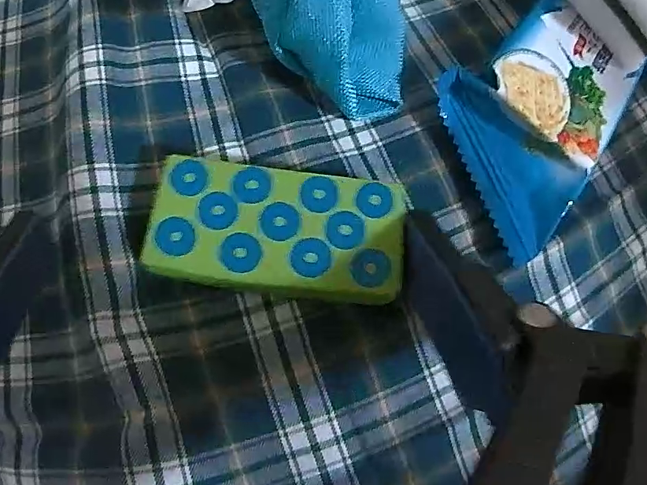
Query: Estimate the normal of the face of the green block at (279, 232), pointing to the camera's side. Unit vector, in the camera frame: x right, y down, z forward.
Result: (0.11, -0.29, -0.95)
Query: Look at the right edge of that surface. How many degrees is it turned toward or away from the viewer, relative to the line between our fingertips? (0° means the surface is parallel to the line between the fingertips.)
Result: toward by 5°
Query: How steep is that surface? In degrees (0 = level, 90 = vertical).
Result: 1°
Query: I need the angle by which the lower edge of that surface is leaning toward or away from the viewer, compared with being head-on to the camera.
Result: toward by 18°
